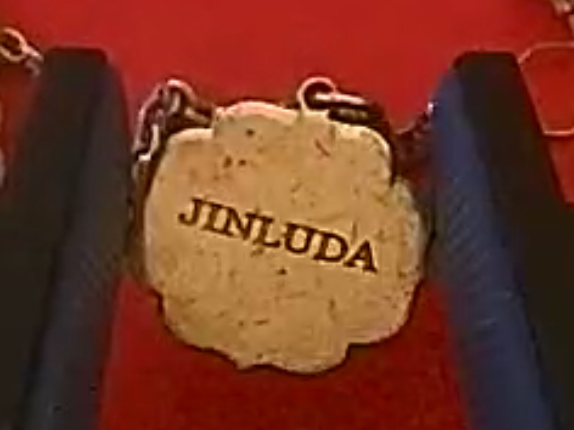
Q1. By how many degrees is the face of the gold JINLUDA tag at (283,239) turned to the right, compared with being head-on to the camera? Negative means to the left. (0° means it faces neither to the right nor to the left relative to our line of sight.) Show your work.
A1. Normal (right, down, forward): [-0.06, -0.06, -1.00]
Result: -3

